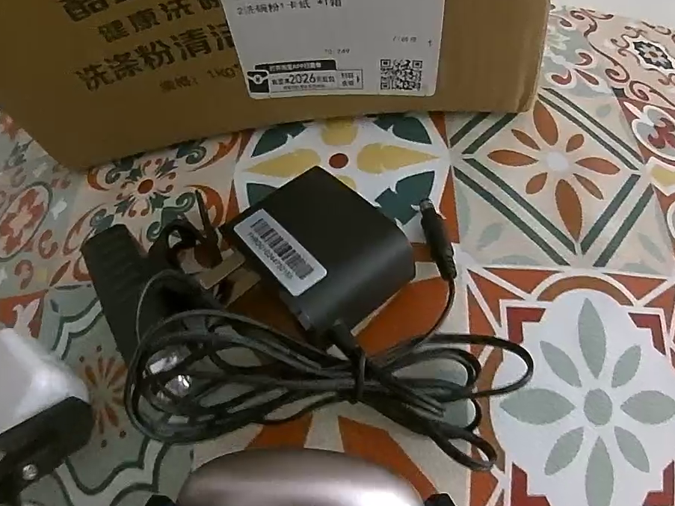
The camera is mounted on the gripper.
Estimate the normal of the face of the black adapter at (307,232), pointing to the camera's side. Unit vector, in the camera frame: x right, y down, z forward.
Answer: [-0.15, -0.61, -0.77]
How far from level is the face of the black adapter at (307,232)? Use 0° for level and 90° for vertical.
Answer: 9°
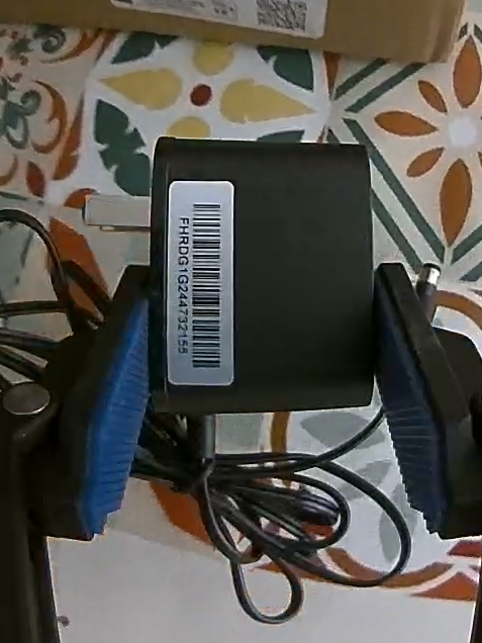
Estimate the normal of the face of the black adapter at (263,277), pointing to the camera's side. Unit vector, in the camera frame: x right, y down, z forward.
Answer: [-0.02, -0.10, -0.99]
